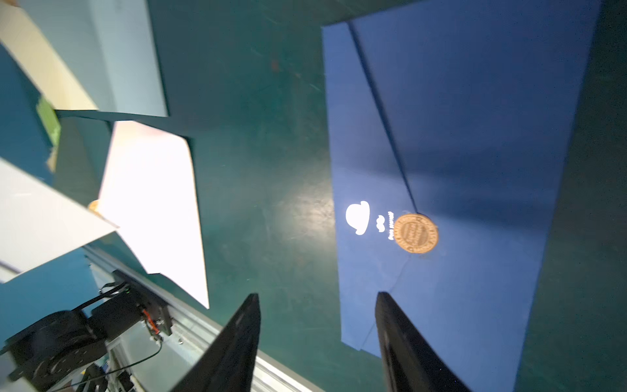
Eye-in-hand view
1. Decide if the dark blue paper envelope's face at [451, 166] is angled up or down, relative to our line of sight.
down
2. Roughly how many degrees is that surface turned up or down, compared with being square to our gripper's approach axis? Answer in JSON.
{"direction": "up", "degrees": 7}
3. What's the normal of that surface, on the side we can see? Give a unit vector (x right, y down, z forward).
x=-0.48, y=0.33, z=-0.81
